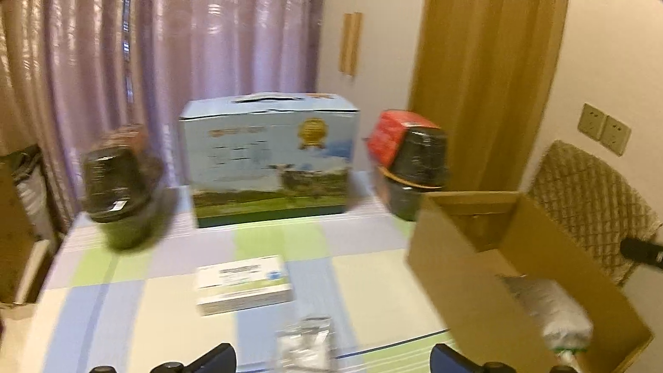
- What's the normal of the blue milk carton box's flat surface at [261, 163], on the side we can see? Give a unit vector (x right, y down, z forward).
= x=0.27, y=0.47, z=-0.84
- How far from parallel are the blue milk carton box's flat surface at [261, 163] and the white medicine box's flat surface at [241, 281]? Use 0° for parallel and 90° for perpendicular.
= 89°.
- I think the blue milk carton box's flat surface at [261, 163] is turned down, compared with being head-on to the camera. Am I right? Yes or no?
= Yes.
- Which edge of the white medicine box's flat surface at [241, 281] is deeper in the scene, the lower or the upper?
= Upper.
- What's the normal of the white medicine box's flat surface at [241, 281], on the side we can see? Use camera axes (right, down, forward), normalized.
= x=0.09, y=-0.87, z=-0.49
